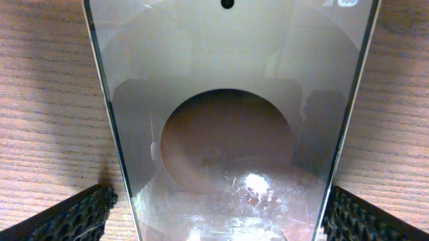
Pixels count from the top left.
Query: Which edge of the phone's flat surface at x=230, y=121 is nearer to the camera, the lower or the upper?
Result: Upper.
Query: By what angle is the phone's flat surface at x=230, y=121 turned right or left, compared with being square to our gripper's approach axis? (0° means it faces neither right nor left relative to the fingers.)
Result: 0°.
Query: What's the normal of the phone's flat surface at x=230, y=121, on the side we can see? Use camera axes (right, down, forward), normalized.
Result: [-0.02, 0.40, -0.92]
